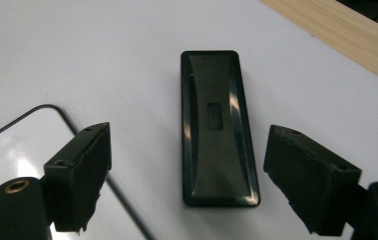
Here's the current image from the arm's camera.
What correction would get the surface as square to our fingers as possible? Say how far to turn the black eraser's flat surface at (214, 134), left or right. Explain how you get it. Normal (right, down, forward): x=0.05, y=-0.38, z=-0.92
Fingers: x=-0.10, y=-0.29, z=0.95
Result: Turn it right by 4°.
